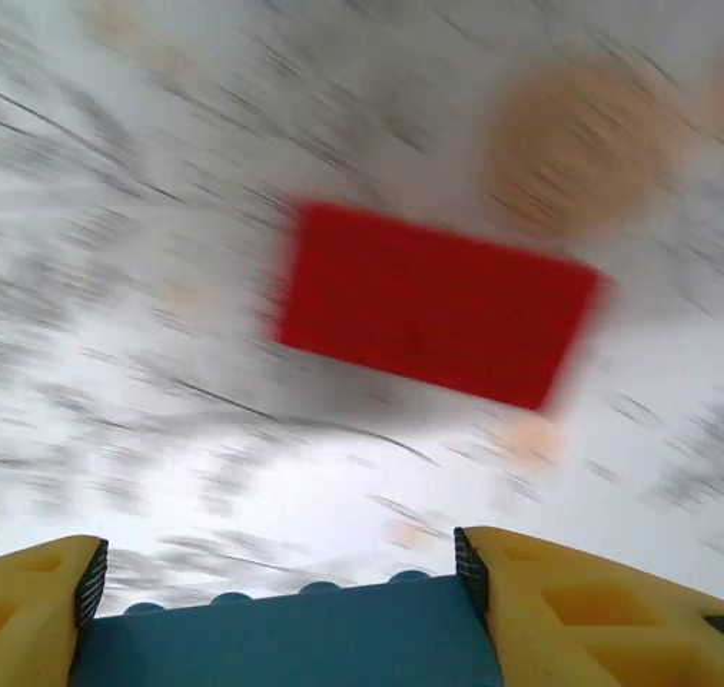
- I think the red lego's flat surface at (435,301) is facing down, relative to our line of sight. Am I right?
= yes
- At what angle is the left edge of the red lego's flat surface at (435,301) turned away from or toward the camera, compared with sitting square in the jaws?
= 12 degrees away from the camera
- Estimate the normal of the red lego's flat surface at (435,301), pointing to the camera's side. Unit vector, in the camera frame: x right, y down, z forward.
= [-0.05, 0.28, -0.96]
